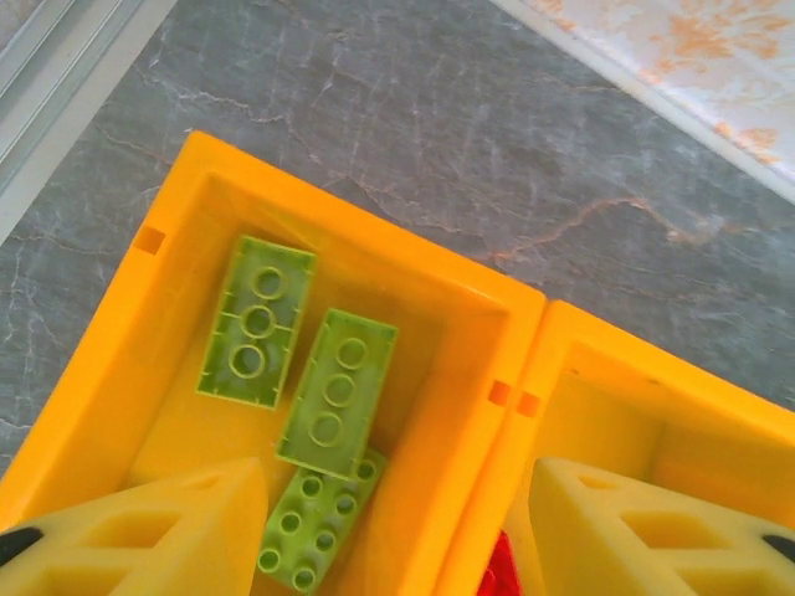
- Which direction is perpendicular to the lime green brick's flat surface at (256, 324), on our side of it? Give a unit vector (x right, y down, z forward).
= (0.12, -0.08, -0.99)
